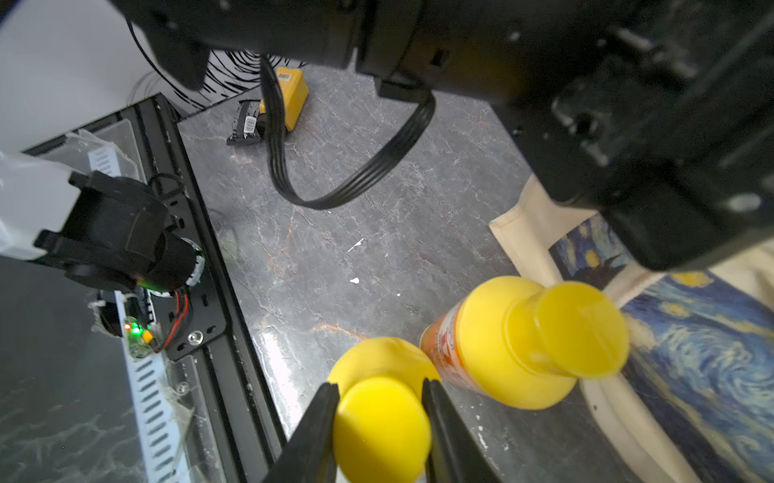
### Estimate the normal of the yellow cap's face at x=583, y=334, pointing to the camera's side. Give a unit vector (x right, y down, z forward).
x=-0.06, y=-0.36, z=-0.93

